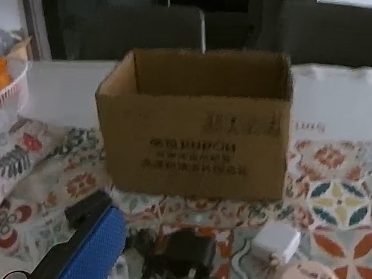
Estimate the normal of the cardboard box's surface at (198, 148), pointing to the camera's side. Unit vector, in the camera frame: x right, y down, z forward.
(-0.23, 0.58, -0.78)
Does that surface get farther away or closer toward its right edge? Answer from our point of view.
closer
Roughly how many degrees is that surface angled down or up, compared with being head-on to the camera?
down by 38 degrees
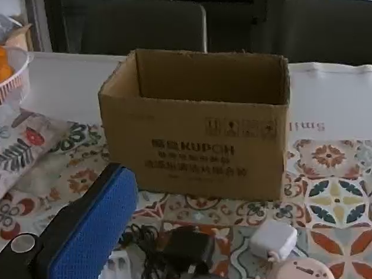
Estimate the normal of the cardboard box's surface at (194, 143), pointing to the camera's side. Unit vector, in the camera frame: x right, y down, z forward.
(-0.23, 0.59, -0.77)
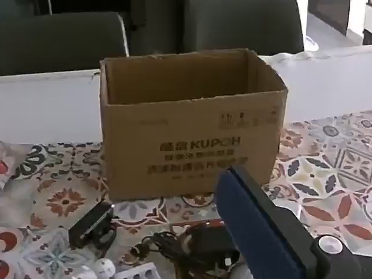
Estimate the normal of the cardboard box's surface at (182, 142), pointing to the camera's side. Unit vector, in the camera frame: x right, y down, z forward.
(0.14, 0.58, -0.80)
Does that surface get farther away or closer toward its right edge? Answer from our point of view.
farther away
